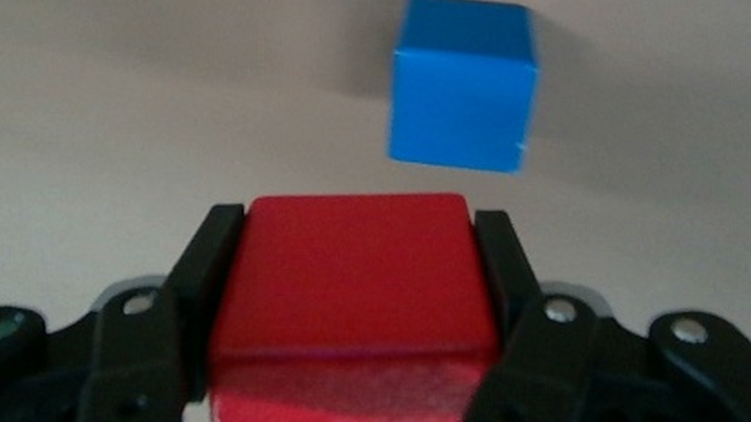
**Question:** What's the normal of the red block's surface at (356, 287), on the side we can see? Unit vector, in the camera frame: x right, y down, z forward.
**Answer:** (-0.01, -0.78, -0.62)

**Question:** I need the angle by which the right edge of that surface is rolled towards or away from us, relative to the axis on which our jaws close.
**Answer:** 1 deg away.

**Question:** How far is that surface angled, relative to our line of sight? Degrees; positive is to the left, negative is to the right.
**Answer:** 2

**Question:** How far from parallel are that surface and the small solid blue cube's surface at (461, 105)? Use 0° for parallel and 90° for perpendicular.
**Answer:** 87 deg.

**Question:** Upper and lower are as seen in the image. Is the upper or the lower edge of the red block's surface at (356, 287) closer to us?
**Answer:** Lower.

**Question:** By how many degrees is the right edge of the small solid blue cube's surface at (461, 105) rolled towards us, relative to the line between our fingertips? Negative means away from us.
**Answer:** 7

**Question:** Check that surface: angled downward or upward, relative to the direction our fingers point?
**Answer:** Down.

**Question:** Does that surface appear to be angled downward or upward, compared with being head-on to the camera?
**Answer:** Down.

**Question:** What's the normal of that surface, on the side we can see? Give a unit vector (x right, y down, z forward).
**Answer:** (-0.15, 0.65, -0.74)

